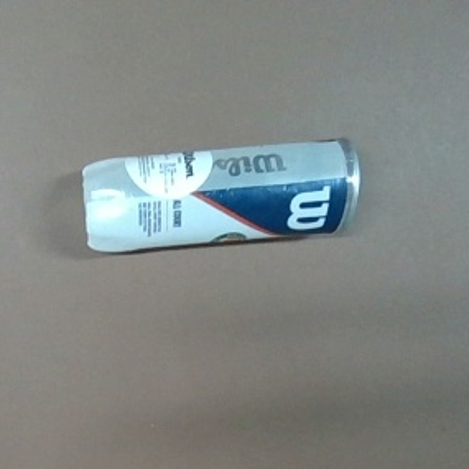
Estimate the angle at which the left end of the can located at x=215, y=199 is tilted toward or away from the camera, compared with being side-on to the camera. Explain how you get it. Ends: left x=85, y=215; right x=359, y=182
Axis, right to left (right, down, forward): [-0.97, 0.09, -0.22]
Result: 12 degrees toward the camera
